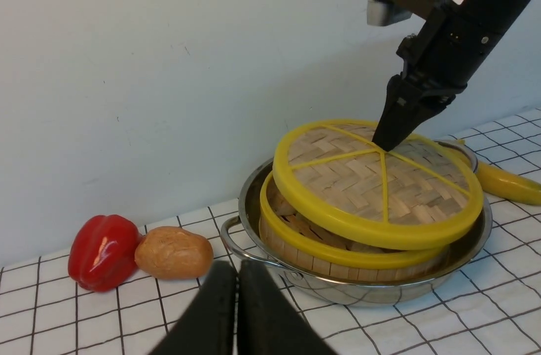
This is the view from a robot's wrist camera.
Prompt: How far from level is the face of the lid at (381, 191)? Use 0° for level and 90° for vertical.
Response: 10 degrees

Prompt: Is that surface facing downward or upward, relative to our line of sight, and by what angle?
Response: 51 degrees up

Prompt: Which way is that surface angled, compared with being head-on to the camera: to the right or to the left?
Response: right

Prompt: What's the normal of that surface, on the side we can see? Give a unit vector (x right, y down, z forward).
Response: x=0.10, y=-0.77, z=-0.63

